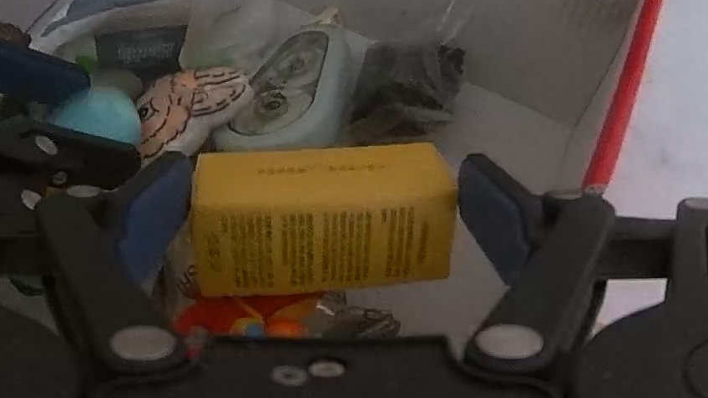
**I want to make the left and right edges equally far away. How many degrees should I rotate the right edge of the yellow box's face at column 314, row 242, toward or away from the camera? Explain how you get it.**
Normal (right, down, forward): x=0.12, y=0.44, z=-0.89
Result: turn it toward the camera by 4°

